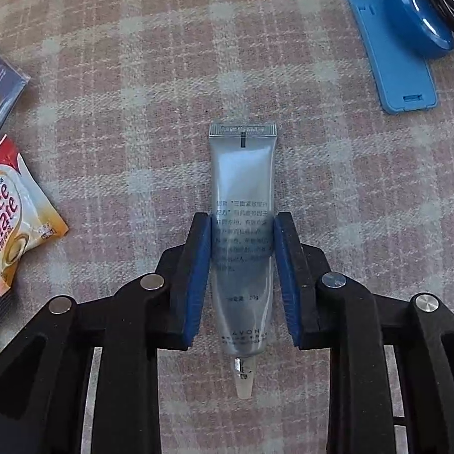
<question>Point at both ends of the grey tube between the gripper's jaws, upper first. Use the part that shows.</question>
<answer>(242, 123) and (241, 398)</answer>
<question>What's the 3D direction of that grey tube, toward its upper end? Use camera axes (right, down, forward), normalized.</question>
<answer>x=0.01, y=-1.00, z=-0.09</answer>
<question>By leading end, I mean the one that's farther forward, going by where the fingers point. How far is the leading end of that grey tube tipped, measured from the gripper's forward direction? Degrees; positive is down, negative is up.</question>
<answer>-64</answer>
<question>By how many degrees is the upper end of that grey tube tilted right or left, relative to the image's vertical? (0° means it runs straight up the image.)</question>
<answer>0 degrees.</answer>
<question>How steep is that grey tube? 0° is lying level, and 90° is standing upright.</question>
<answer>1 degree.</answer>
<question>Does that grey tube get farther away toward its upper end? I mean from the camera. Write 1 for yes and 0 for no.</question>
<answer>0</answer>
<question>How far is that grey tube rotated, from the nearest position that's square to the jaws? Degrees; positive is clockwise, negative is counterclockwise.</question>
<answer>0</answer>
